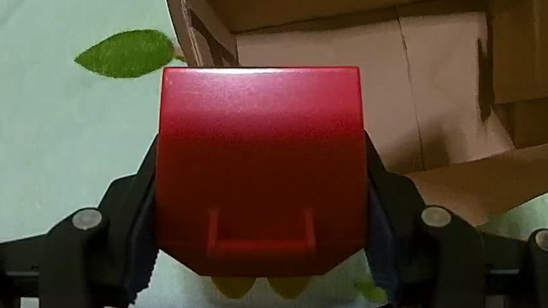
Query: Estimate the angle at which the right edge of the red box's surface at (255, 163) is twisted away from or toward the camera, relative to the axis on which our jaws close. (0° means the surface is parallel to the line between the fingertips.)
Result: 0 degrees
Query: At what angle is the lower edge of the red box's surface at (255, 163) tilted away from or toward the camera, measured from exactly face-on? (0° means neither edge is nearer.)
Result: away from the camera by 5 degrees
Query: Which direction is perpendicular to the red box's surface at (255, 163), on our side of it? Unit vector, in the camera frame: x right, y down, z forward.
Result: x=0.03, y=0.06, z=-1.00
